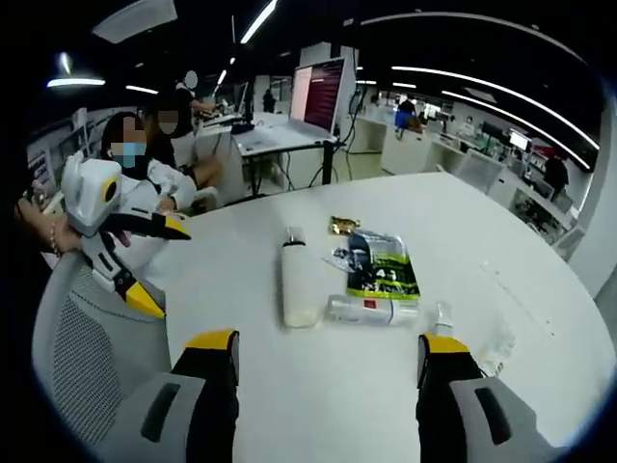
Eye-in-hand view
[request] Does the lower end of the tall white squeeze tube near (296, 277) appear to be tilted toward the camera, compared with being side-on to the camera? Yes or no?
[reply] yes
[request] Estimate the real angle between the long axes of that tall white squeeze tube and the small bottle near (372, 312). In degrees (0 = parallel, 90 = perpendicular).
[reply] 75°
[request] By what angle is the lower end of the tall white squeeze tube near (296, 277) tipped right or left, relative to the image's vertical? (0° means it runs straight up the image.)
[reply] 4° right
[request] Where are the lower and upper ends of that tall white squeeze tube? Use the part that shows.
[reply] (300, 327) and (293, 227)
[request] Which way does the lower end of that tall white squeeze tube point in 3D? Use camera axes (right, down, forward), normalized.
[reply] x=0.09, y=0.61, z=-0.79
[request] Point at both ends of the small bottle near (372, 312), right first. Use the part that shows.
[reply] (418, 315) and (327, 306)
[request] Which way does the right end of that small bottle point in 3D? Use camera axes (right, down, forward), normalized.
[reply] x=0.98, y=0.14, z=-0.11
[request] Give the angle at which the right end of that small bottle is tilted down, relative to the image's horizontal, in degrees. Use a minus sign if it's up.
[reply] 5
